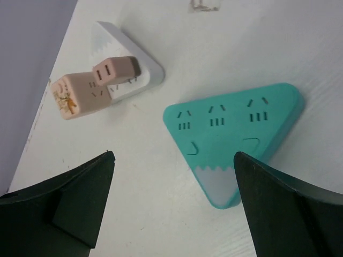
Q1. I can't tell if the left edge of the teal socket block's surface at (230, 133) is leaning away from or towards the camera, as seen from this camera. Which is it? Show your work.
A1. Normal (right, down, forward): [-0.61, -0.15, -0.78]
Result: Away.

